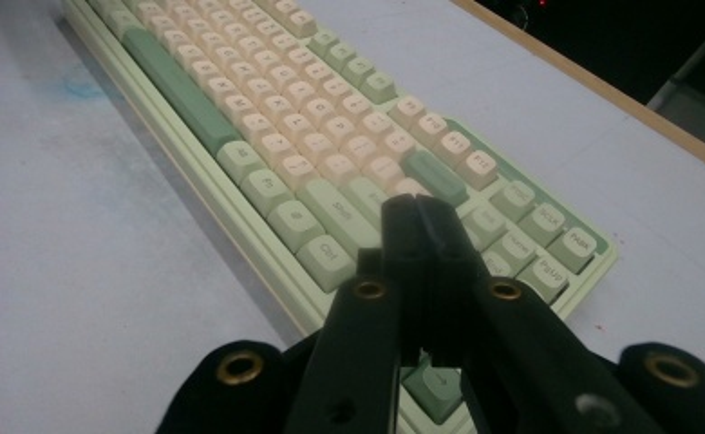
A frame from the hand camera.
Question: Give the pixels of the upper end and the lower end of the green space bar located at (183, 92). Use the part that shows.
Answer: (128, 30) and (229, 146)

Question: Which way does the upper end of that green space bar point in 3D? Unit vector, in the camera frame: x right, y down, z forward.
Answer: [-0.63, -0.65, 0.42]

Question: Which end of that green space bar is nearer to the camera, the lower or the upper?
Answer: the lower end

